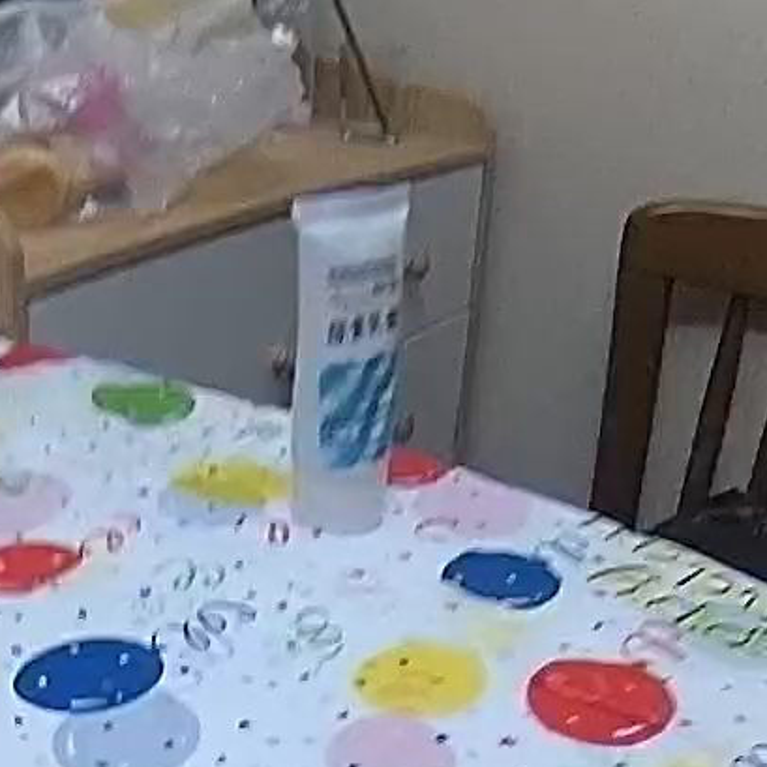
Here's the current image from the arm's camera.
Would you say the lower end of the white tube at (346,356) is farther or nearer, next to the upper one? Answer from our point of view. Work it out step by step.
Ends: lower (335,532); upper (354,182)
Axis, upper to lower (right, down, forward): x=-0.08, y=0.96, z=0.26
Result: Farther.
